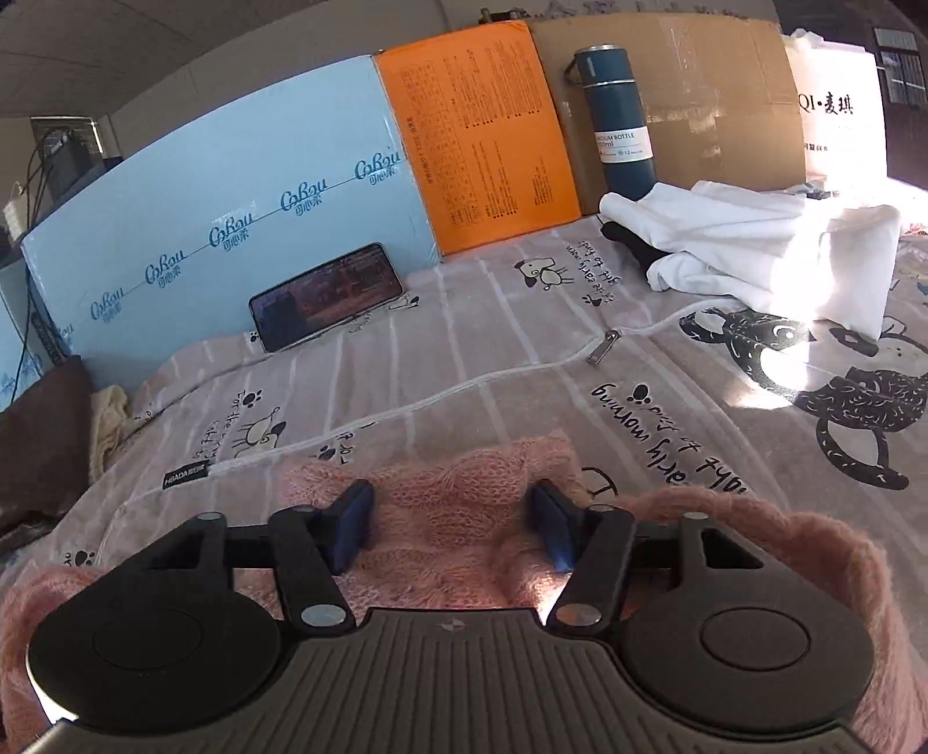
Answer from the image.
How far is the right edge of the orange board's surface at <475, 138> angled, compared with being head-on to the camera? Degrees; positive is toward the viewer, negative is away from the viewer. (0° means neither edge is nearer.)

-4

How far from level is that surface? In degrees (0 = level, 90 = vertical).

88 degrees

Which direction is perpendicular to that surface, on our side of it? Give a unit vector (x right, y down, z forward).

x=0.04, y=0.50, z=-0.86

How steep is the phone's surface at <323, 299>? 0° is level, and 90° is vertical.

48 degrees

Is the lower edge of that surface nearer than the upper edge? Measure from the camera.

Yes

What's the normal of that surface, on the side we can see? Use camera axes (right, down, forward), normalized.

x=0.11, y=-0.25, z=-0.96

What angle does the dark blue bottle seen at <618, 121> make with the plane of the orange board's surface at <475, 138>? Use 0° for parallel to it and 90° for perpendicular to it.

3 degrees

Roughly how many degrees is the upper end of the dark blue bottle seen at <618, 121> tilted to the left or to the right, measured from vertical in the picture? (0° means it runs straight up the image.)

To the left by 13 degrees

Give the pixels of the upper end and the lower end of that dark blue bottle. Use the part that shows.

<598, 45> and <633, 199>

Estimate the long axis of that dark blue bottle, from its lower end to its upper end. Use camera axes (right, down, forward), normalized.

x=-0.27, y=-0.81, z=-0.53

